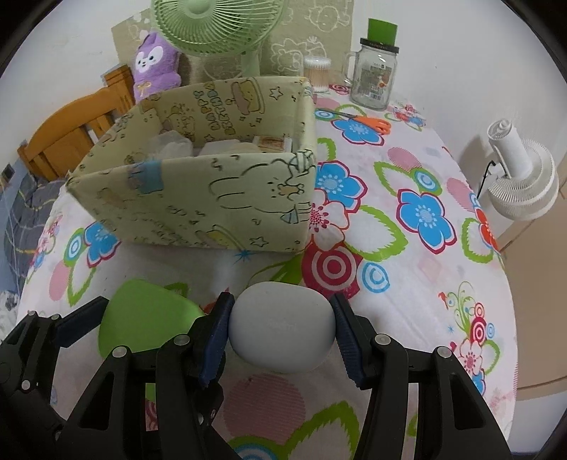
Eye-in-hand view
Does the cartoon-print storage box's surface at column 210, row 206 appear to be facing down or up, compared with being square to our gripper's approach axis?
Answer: Down
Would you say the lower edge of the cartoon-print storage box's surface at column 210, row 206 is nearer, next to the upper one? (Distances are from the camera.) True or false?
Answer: False
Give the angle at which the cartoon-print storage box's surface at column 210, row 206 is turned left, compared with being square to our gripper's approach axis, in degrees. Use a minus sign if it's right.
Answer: 4
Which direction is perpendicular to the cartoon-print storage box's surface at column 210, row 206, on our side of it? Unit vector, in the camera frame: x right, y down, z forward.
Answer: (-0.04, 0.83, -0.56)
